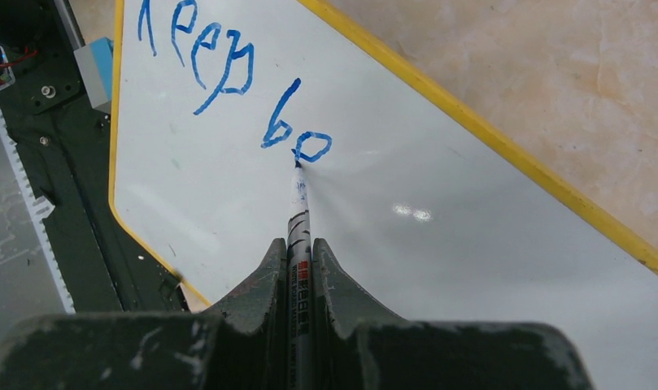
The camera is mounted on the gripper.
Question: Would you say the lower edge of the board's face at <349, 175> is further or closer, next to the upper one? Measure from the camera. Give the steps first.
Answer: Normal (right, down, forward): [-0.45, 0.48, -0.76]
Result: Further

